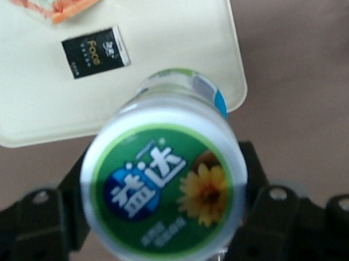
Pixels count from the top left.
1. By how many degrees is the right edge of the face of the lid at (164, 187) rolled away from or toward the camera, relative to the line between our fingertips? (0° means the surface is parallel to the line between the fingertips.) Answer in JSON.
{"direction": "none", "degrees": 0}
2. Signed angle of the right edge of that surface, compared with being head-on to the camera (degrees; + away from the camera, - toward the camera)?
-5
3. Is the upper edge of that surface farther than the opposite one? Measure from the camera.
No.
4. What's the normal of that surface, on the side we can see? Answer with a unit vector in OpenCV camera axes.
x=-0.06, y=0.26, z=-0.96
